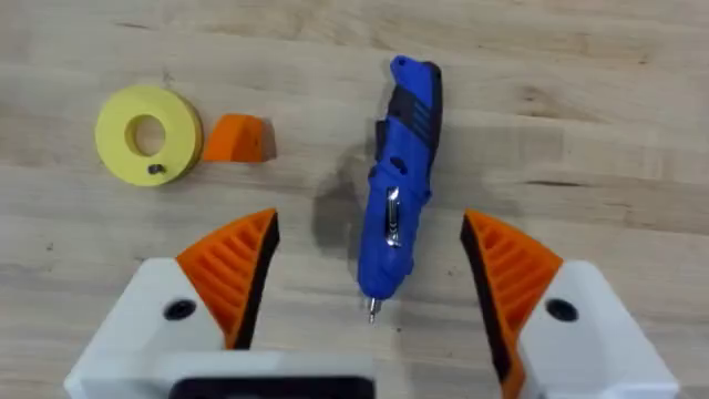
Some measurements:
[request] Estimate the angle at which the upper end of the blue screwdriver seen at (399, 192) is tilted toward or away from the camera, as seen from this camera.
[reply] 0°
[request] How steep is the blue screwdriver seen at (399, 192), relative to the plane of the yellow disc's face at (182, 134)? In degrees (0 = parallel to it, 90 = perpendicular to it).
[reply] 3°
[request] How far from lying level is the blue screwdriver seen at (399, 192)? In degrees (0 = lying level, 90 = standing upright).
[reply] 3°
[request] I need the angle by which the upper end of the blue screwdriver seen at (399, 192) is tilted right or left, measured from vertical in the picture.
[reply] 11° right
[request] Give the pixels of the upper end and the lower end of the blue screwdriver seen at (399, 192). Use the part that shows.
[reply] (425, 59) and (373, 322)
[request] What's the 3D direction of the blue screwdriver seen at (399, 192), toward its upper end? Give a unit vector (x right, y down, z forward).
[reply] (0.19, -0.98, -0.03)
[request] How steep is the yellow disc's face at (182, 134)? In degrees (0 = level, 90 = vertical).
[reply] 0°
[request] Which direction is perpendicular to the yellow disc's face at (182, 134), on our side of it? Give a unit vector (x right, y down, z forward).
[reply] (-0.04, 0.08, -1.00)
